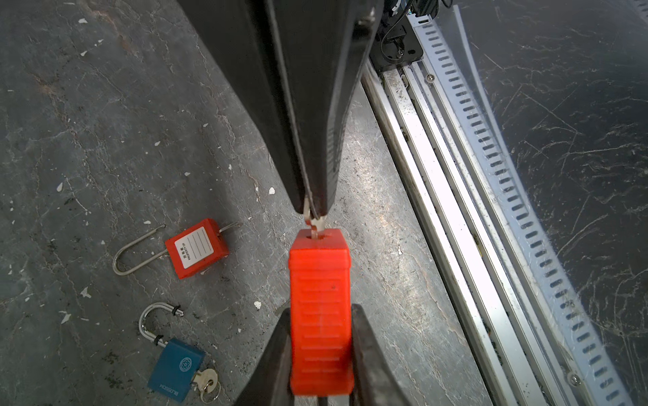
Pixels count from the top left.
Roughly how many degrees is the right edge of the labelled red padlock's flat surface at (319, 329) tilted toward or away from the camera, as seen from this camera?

away by 1 degree

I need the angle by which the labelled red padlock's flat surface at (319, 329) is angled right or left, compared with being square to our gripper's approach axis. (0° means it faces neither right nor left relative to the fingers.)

right by 1 degree

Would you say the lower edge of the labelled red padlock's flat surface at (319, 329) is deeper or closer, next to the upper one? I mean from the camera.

deeper

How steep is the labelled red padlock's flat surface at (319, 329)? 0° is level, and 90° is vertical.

17 degrees

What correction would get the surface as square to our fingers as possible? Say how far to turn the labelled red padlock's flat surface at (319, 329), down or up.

turn it down by 23 degrees

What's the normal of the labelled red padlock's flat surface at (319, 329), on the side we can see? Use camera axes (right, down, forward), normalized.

(0.03, 0.10, -0.99)

